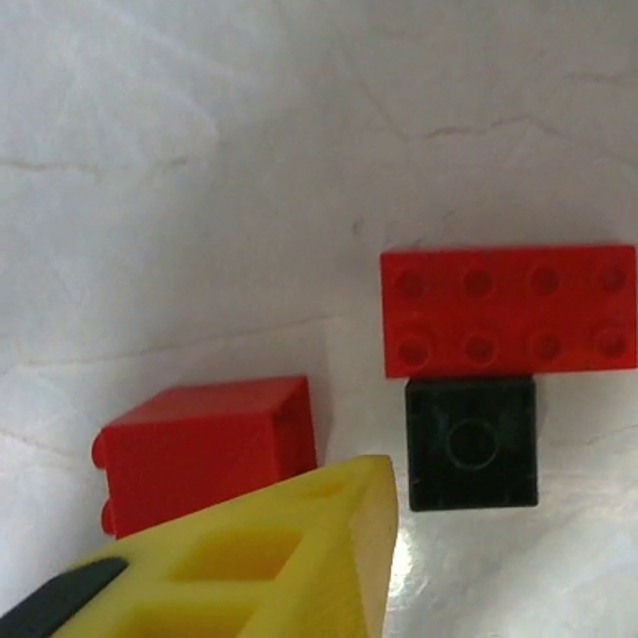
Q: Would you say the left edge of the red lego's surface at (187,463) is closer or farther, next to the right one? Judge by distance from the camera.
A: farther
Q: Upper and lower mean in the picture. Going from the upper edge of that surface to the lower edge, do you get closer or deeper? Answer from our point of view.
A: deeper
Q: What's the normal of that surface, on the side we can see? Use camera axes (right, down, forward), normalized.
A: x=-0.23, y=0.17, z=-0.96
